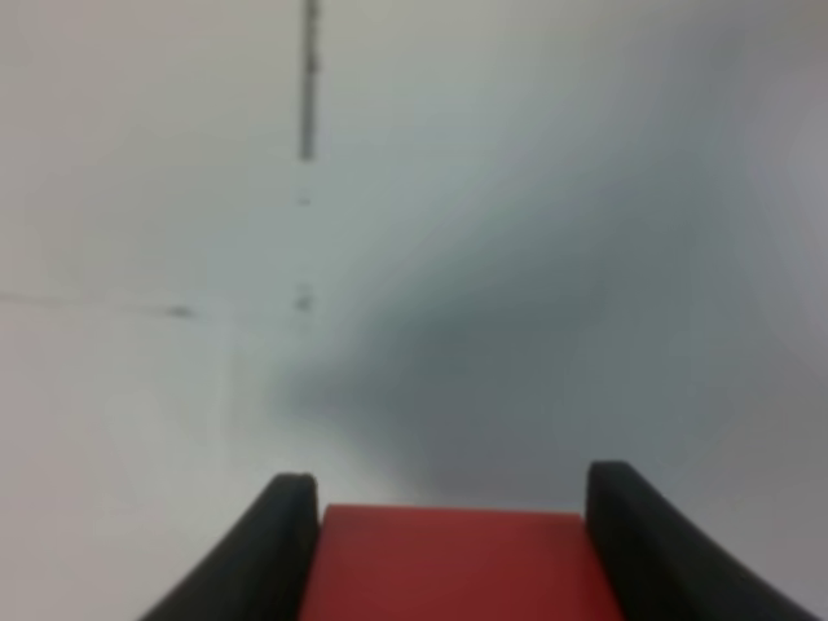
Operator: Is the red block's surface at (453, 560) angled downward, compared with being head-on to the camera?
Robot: Nope.
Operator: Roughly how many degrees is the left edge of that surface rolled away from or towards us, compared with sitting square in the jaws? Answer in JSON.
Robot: {"direction": "away", "degrees": 1}
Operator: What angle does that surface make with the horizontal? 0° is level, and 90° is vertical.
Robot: 72 deg.
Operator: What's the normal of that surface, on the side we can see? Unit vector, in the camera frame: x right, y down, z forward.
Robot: [-0.03, -0.92, -0.38]
